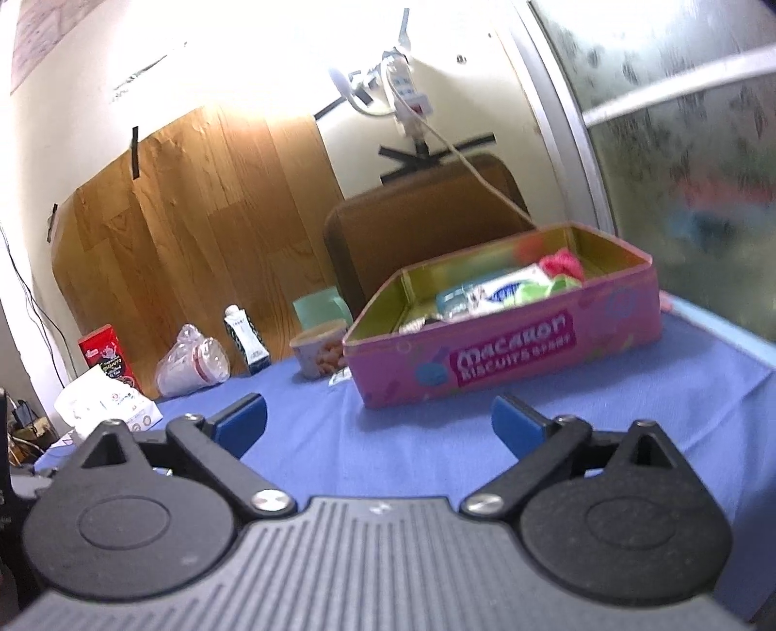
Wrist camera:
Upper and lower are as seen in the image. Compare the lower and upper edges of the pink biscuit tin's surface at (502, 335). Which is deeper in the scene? lower
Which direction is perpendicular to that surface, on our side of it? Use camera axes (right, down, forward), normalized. x=-0.20, y=0.39, z=-0.90
